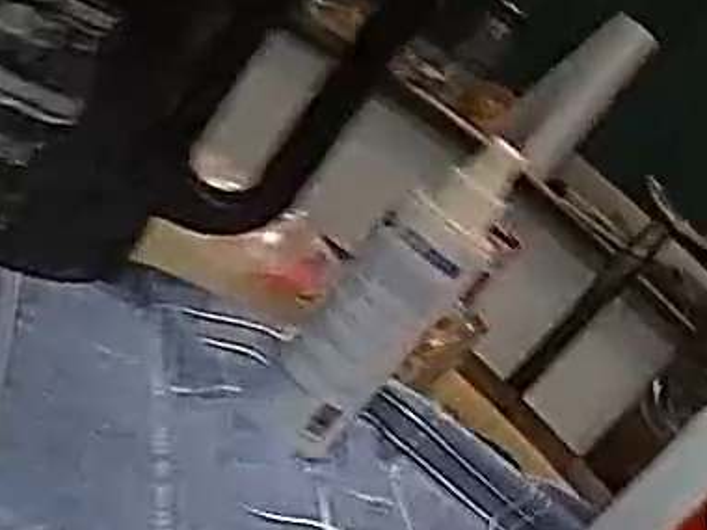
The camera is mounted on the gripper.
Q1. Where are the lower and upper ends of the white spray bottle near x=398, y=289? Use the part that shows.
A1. x=278, y=435 and x=516, y=147

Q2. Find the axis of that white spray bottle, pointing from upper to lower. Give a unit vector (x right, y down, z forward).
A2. (-0.61, 0.78, 0.12)

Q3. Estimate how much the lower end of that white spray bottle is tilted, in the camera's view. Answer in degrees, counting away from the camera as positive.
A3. 7

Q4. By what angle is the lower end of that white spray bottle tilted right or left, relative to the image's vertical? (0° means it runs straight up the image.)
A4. 40 degrees left

